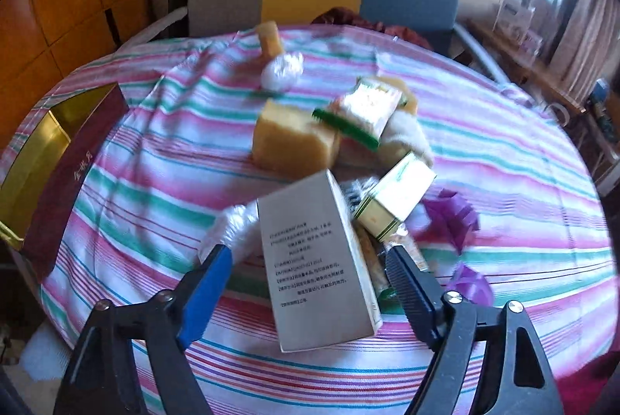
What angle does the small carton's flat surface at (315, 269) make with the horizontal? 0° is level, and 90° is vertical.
23 degrees
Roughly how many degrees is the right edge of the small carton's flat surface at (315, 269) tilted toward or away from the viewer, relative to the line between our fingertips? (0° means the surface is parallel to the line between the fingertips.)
21 degrees toward
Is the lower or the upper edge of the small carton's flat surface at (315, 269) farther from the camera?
upper
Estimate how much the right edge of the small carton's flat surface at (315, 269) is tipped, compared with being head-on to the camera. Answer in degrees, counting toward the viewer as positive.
19
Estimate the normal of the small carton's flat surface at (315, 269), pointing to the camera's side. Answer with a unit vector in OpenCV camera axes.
[-0.34, -0.37, -0.86]
